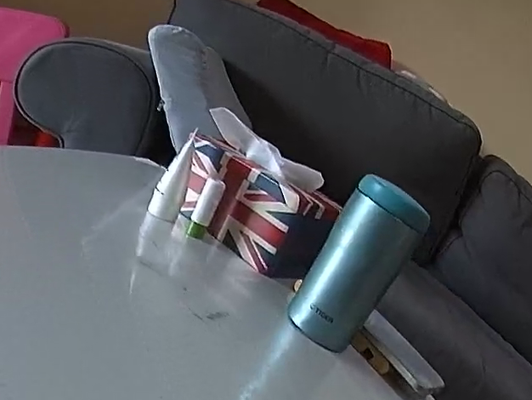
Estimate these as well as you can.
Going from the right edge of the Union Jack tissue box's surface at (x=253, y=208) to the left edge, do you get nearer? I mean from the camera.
No.
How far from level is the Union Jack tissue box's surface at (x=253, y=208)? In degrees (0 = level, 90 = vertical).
89°.
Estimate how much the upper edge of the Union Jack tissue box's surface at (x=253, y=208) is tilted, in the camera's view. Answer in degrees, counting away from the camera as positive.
6
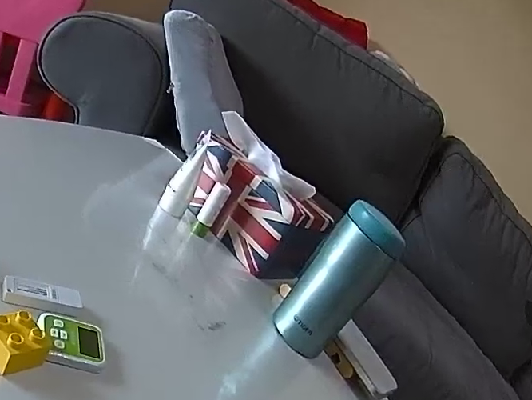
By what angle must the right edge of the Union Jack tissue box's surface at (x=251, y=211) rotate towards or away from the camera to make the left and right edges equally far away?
Turn it away from the camera by 31°.
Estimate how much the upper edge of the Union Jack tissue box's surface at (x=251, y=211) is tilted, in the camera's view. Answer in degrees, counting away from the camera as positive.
3
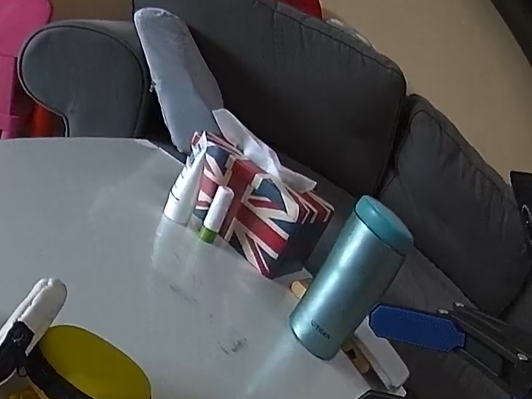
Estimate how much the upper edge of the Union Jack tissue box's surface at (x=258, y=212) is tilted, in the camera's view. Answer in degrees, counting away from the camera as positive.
-5
